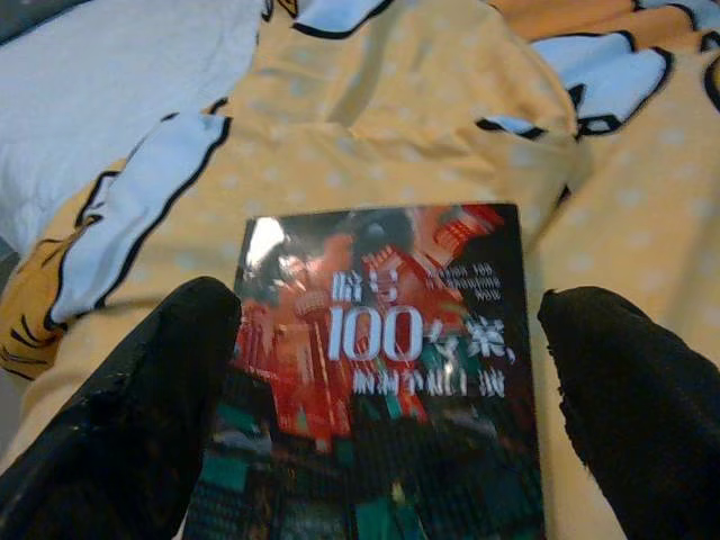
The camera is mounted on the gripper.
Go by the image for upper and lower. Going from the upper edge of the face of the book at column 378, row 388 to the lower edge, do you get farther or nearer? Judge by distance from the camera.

nearer

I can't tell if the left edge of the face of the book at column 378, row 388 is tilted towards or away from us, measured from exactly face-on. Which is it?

away

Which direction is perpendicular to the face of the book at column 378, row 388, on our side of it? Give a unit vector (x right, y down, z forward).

x=-0.29, y=-0.44, z=-0.85

